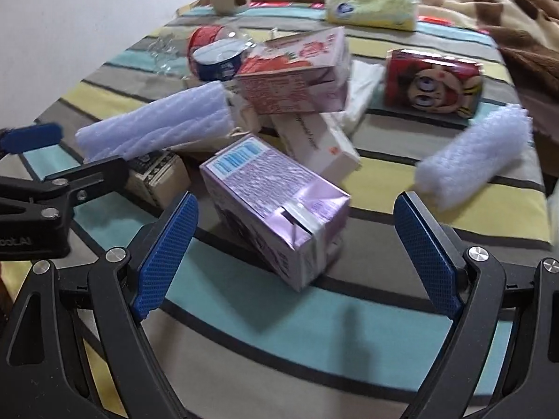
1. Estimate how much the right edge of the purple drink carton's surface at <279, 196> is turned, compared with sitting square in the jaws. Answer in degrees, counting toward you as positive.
4
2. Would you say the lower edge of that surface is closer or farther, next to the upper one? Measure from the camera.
closer
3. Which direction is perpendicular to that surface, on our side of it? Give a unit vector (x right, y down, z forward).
[-0.10, -0.55, -0.83]
